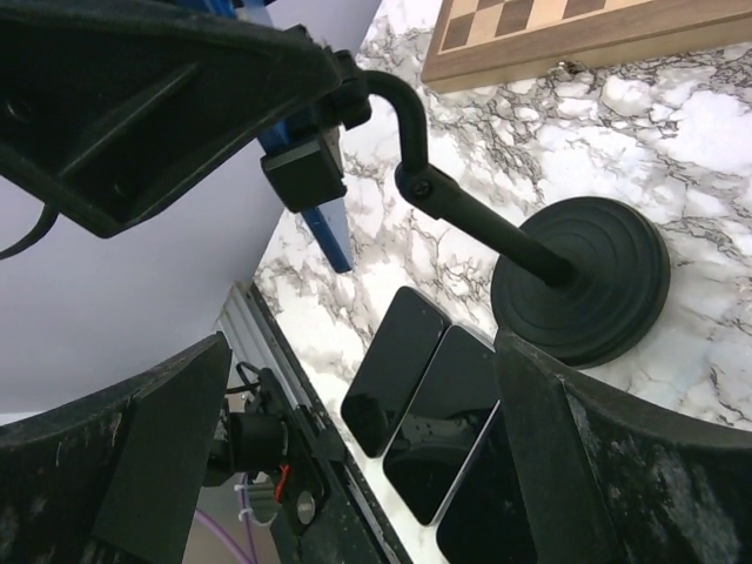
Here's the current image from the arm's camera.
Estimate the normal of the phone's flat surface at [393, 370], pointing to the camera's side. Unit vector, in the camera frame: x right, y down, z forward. x=-0.76, y=-0.19, z=-0.62
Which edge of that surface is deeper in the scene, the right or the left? The left edge
